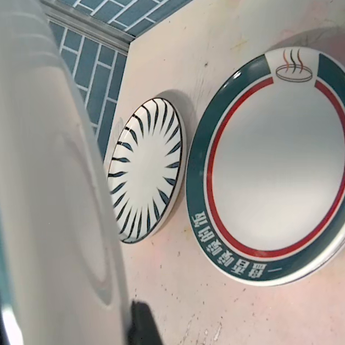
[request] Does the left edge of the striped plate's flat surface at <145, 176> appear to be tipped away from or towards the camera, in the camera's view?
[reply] away
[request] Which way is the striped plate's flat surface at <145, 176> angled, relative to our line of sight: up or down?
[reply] up
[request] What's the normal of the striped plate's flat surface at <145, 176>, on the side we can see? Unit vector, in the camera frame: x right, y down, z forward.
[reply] x=-0.80, y=-0.23, z=-0.56
